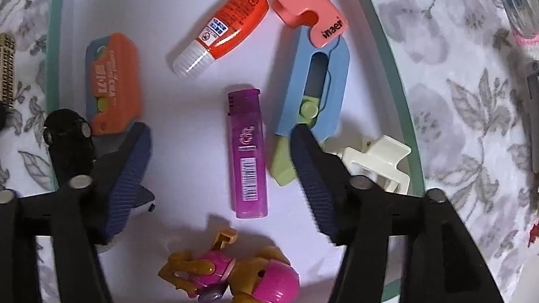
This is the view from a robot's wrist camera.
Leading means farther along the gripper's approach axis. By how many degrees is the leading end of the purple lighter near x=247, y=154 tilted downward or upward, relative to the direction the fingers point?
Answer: 55° upward
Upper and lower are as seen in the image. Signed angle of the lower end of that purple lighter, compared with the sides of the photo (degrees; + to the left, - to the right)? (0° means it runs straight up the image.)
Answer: -4
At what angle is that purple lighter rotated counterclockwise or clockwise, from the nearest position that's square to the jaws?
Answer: 4° counterclockwise
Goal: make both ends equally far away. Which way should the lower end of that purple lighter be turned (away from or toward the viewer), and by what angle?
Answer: turn it 1° toward the viewer
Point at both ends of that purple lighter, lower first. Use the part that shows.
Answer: x=251, y=218 and x=242, y=89
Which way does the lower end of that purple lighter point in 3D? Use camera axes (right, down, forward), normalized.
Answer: (0.09, 1.00, 0.02)
